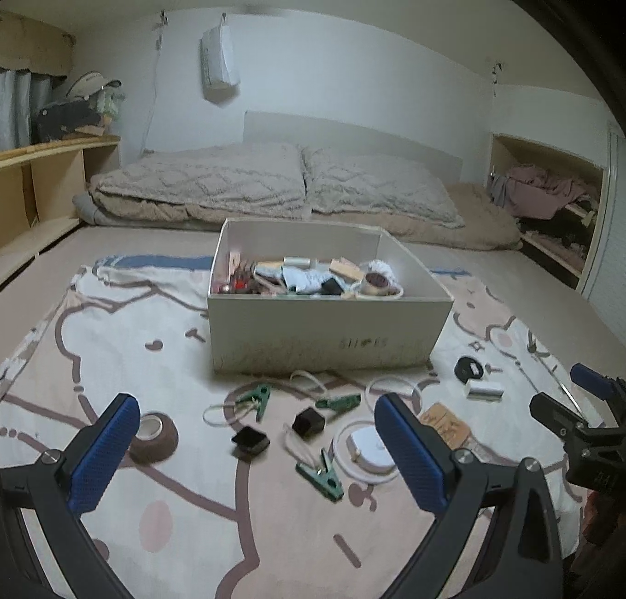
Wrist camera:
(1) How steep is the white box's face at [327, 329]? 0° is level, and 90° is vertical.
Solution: 88 degrees
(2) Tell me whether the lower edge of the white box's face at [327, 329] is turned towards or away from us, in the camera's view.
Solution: Away
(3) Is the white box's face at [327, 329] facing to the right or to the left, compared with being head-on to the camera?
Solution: Right
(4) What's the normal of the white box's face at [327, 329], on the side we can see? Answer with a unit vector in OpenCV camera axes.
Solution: [0.19, 0.54, -0.82]
